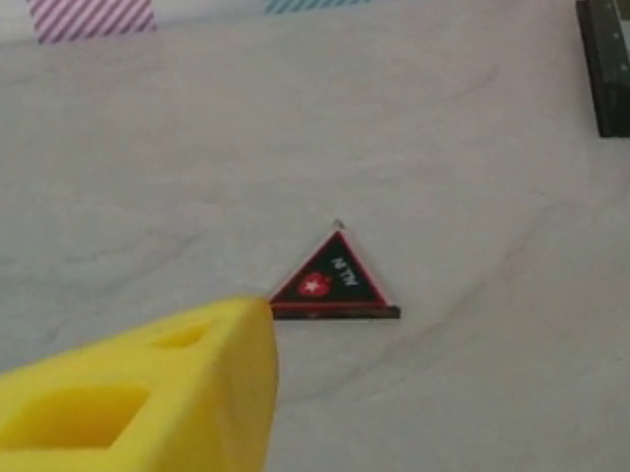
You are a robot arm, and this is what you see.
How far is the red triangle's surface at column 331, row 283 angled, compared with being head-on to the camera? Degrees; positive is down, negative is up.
-41
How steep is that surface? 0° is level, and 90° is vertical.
1 degree.
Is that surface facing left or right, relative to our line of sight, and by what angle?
Left by 6 degrees.
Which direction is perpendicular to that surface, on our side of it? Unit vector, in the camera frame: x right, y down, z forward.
[-0.09, -0.69, -0.72]
